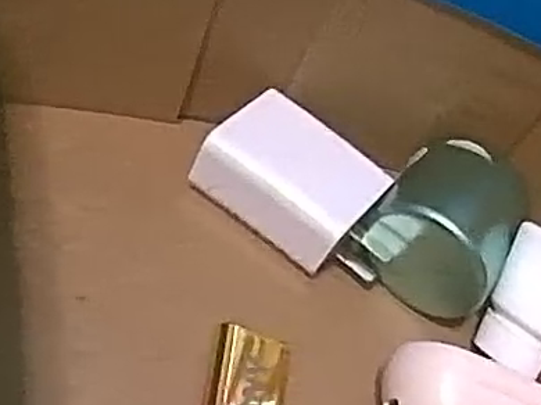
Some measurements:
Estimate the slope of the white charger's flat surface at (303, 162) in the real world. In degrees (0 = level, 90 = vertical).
3°.
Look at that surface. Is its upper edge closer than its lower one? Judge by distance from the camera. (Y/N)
N
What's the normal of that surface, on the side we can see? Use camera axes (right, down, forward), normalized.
x=0.35, y=-0.61, z=-0.71
